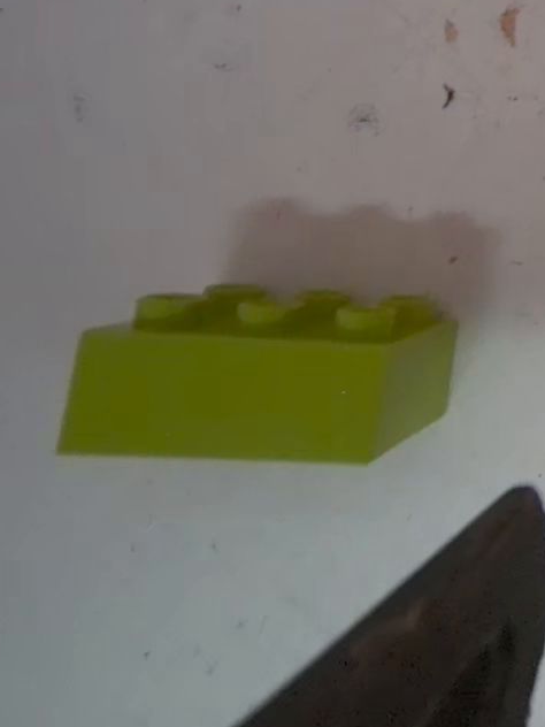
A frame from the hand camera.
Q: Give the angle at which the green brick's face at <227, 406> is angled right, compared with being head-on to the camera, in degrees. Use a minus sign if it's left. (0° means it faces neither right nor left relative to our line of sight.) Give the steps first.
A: Normal (right, down, forward): [-0.48, 0.17, -0.86]
Result: -31
